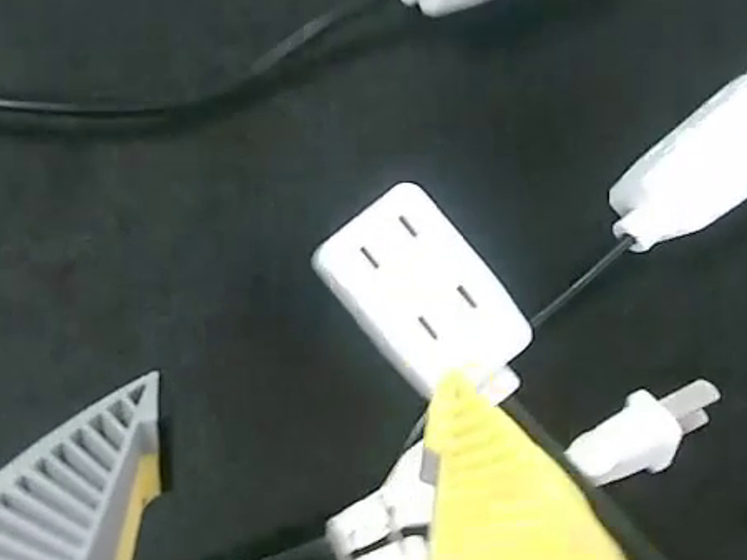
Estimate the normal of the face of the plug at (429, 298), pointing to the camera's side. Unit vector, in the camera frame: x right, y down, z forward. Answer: [0.21, -0.07, -0.97]
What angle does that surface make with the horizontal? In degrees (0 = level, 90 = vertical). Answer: 5 deg
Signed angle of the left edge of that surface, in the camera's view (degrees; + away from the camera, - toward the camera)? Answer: -16
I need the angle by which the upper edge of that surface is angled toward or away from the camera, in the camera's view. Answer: 3 deg away from the camera
